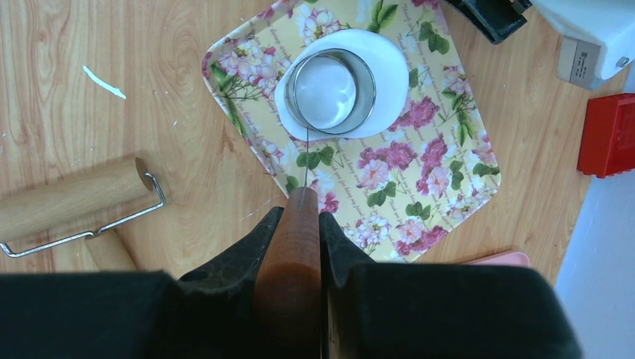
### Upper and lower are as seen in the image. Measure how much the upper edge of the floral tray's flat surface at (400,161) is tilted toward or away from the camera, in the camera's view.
Toward the camera by 15°.

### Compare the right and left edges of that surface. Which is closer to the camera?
The left edge.

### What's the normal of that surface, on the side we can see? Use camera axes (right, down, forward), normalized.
[0.32, 0.27, -0.91]

